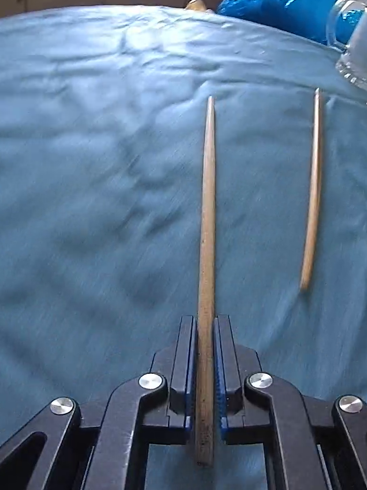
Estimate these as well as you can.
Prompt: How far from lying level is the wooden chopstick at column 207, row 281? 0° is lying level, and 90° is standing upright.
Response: 2 degrees

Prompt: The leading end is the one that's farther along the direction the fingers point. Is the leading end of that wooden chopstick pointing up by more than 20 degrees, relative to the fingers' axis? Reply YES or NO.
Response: YES

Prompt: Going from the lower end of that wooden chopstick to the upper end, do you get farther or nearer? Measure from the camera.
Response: Farther

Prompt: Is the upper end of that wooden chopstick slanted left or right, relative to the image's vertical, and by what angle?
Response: 1 degree right

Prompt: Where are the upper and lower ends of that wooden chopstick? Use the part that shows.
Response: column 209, row 96 and column 203, row 465

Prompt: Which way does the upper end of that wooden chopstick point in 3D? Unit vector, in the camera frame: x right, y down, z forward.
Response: x=0.06, y=-0.86, z=0.51

